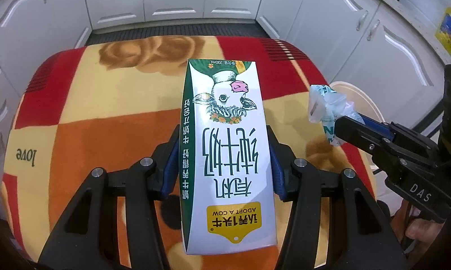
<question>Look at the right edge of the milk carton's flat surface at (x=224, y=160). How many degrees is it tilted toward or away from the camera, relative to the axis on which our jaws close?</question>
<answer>Away from the camera by 7°.</answer>
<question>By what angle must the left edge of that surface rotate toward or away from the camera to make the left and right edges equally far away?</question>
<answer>Turn it away from the camera by 8°.</answer>
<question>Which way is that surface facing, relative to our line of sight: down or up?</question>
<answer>Up.</answer>
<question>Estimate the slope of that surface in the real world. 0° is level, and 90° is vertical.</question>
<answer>9°.</answer>
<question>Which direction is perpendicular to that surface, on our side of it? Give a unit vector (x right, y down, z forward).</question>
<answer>[0.15, -0.28, -0.95]</answer>
